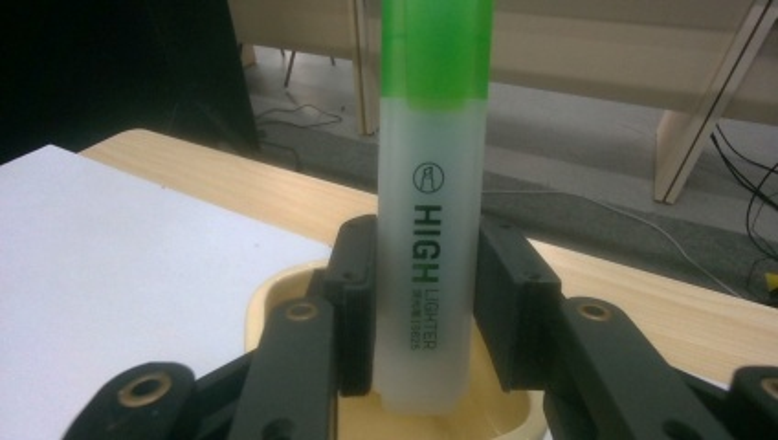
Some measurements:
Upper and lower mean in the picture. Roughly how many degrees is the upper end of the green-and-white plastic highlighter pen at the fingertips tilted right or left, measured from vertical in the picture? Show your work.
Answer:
Ends: upper (442, 0); lower (415, 412)
Result: right by 4 degrees
